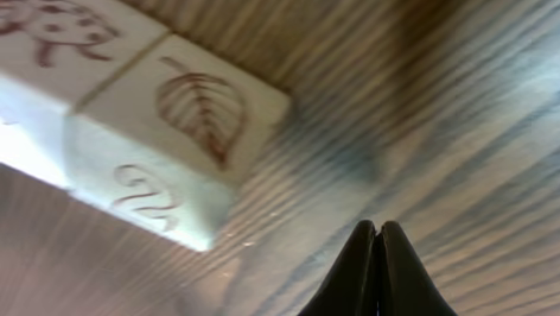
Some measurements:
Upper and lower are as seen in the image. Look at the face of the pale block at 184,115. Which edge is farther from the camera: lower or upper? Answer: The upper edge
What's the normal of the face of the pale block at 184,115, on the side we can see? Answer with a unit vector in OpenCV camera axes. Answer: (0.31, -0.44, -0.84)
